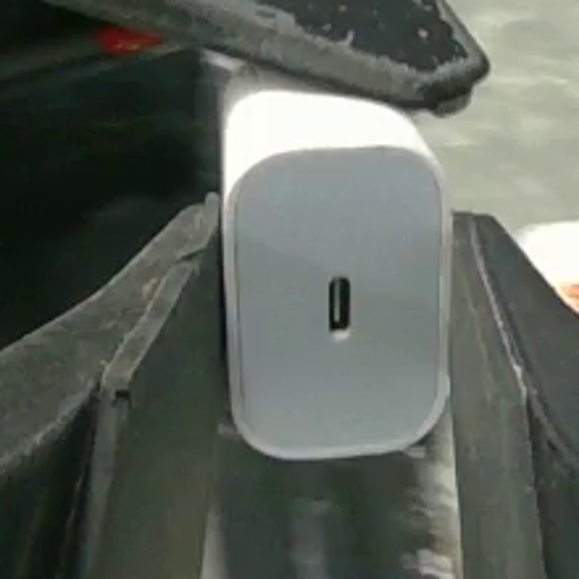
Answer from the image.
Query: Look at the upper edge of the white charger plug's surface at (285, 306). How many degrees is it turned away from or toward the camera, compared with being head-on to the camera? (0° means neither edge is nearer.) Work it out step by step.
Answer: Normal (right, down, forward): x=0.14, y=0.42, z=-0.89
Result: 26 degrees toward the camera
